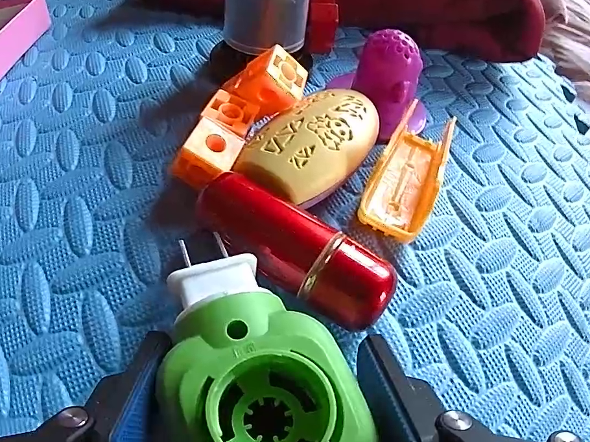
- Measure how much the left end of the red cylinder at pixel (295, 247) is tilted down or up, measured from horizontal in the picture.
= 36 degrees up
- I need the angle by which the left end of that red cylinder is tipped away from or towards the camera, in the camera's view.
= 14 degrees away
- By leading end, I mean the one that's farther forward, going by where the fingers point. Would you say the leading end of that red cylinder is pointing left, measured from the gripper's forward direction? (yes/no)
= yes
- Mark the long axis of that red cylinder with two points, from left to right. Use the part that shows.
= (207, 184) and (382, 311)
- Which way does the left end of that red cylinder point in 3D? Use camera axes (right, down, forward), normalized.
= (-0.79, -0.55, 0.26)
